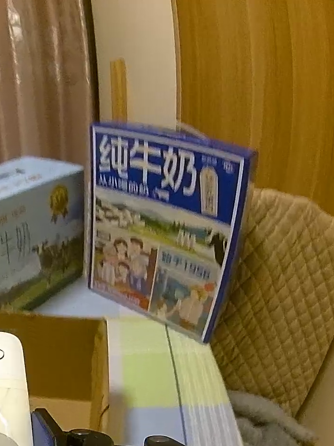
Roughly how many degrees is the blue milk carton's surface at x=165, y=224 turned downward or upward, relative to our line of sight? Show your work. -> Normal (right, down, forward): [-0.39, 0.29, -0.88]
Result: Down by 18 degrees
